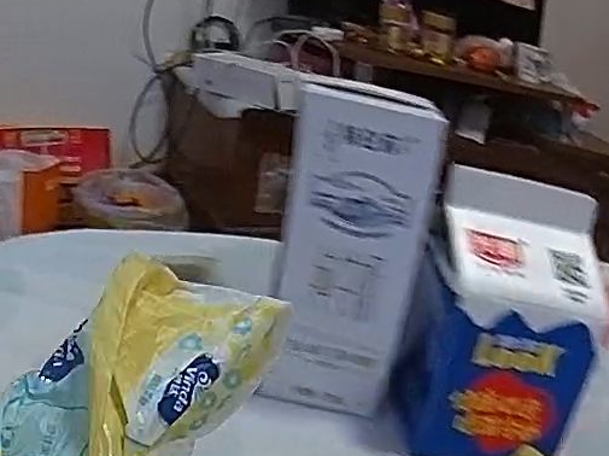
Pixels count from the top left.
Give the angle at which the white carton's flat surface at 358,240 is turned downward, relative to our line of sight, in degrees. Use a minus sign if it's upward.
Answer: 20
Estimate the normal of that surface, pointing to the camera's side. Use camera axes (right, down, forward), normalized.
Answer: (-0.01, 0.33, -0.94)
